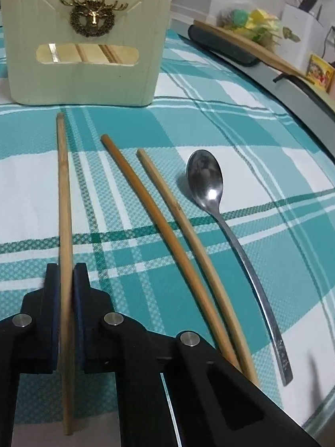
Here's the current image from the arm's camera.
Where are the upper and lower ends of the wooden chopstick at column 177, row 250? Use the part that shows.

column 102, row 135 and column 235, row 371

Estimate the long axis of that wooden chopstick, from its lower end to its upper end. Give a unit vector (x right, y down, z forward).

x=-0.50, y=-0.78, z=0.37

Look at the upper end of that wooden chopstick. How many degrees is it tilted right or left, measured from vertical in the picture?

29° left

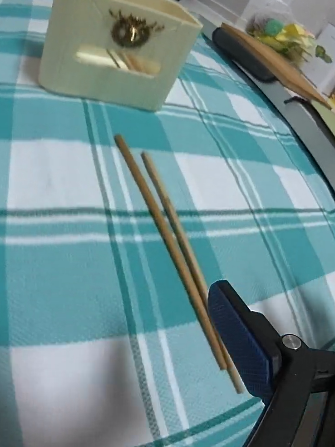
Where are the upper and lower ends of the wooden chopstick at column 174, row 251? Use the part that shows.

column 116, row 134 and column 224, row 369

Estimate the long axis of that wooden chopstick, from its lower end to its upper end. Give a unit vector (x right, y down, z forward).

x=-0.41, y=-0.84, z=0.35

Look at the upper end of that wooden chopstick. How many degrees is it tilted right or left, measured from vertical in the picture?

25° left

